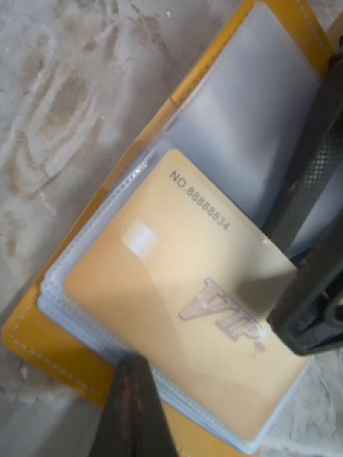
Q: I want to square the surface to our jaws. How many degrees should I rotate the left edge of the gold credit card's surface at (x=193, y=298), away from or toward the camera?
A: Turn it away from the camera by 8°.
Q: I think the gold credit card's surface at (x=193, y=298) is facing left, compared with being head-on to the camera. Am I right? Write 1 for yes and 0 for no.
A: 0
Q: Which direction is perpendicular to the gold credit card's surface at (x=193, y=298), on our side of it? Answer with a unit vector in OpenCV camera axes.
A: (0.28, 0.10, -0.96)
